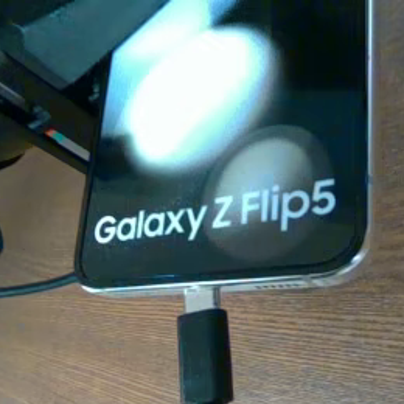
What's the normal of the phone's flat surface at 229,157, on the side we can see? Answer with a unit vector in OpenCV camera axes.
x=-0.52, y=-0.35, z=-0.78
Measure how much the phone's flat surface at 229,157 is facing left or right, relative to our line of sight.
left by 31°
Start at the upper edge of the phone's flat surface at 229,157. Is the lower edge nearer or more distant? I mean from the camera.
nearer
